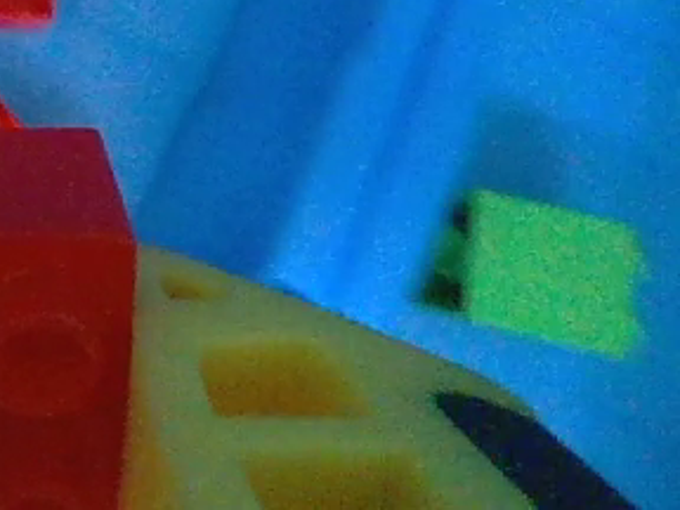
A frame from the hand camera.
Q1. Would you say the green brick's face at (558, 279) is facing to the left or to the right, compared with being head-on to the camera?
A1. Right.

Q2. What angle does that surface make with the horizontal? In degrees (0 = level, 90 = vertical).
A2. 0°.

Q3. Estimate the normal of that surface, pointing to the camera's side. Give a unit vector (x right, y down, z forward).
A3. [0.36, 0.06, -0.93]

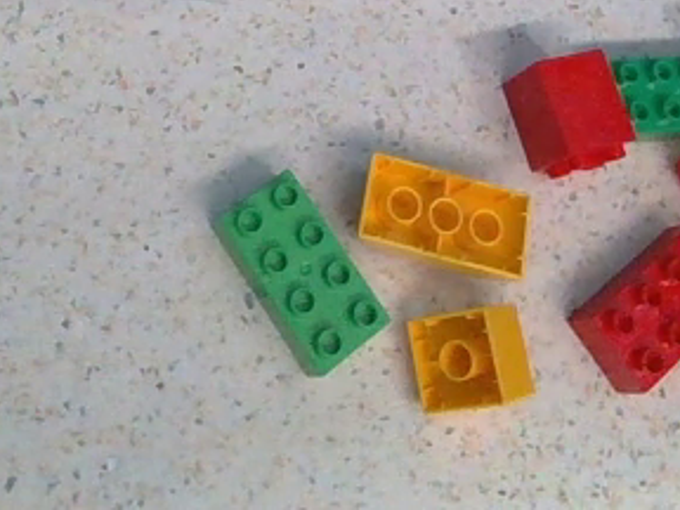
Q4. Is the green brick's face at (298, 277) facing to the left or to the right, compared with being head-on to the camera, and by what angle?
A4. Right by 11°.

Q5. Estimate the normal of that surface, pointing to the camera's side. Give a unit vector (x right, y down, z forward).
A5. [0.23, -0.08, -0.97]

